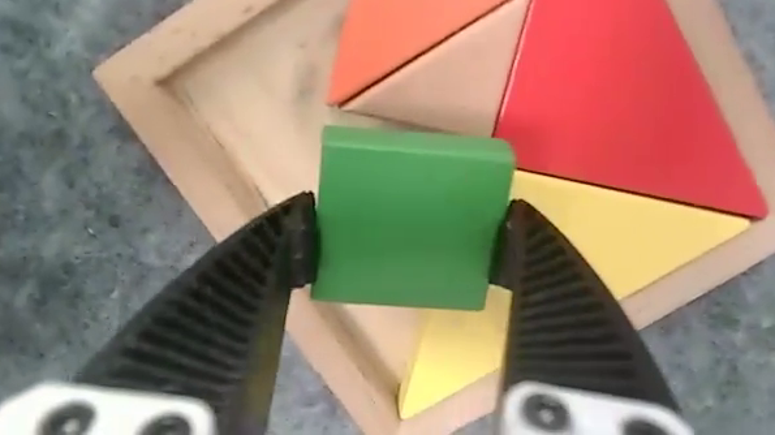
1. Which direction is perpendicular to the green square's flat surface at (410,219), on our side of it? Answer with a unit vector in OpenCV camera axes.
[0.03, 0.43, -0.90]
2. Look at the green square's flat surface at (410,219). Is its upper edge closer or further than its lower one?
Closer.
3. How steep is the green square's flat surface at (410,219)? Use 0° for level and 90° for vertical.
4 deg.
